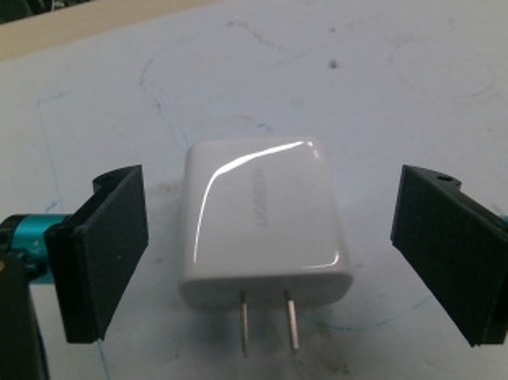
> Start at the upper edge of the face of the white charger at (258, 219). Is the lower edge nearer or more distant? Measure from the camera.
Nearer.
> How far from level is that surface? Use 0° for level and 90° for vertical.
1 deg.
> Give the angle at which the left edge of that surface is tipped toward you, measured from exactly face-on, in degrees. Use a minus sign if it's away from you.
1
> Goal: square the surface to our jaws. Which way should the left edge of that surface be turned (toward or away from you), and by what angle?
Turn it 2 deg toward me.
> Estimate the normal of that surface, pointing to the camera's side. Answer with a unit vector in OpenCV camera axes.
x=0.00, y=-0.57, z=-0.82
